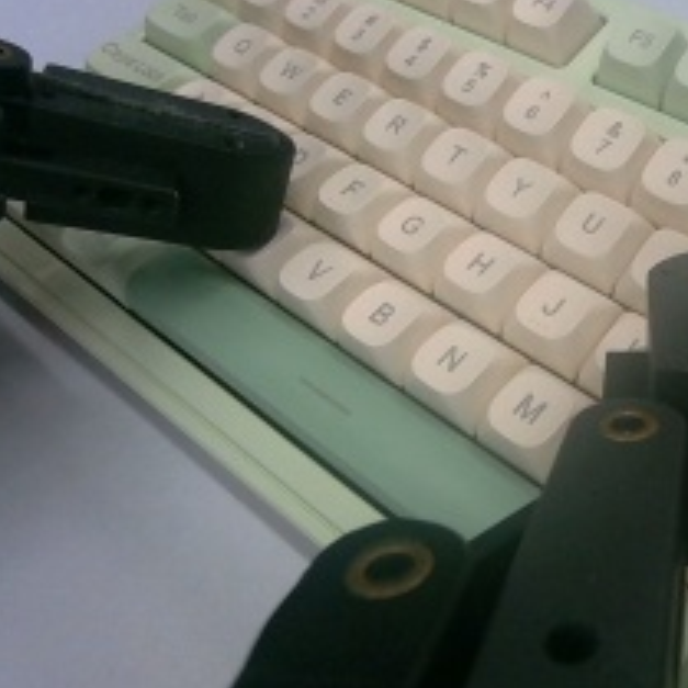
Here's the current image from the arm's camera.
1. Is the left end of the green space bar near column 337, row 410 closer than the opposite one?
No.
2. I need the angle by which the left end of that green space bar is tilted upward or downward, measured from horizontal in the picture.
35° up.
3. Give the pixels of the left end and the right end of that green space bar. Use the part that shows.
column 137, row 270 and column 511, row 530
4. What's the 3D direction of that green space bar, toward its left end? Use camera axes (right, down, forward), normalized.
[-0.65, -0.46, 0.61]
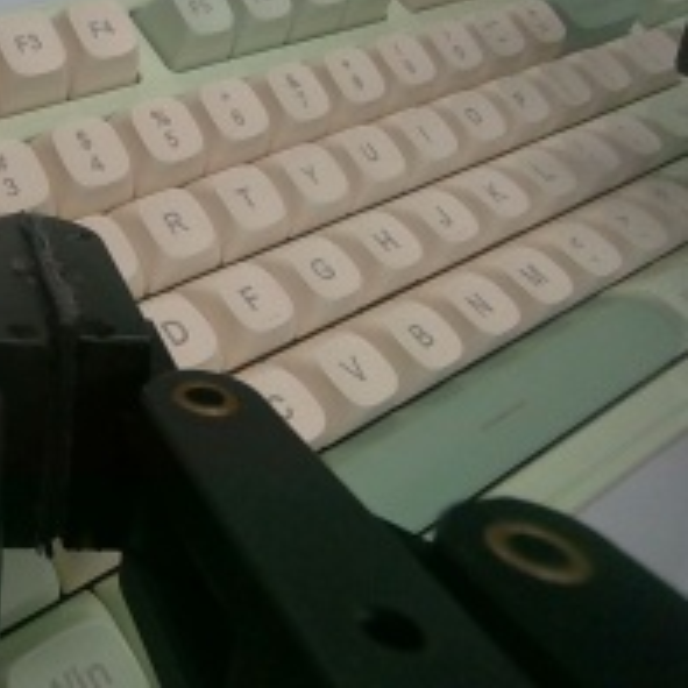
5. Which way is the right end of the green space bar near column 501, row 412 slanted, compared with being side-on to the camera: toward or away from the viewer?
Away.
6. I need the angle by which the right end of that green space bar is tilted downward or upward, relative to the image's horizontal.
32° up.
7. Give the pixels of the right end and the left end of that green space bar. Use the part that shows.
column 671, row 308 and column 359, row 500
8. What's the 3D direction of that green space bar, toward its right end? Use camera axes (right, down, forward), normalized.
[0.61, -0.34, 0.72]
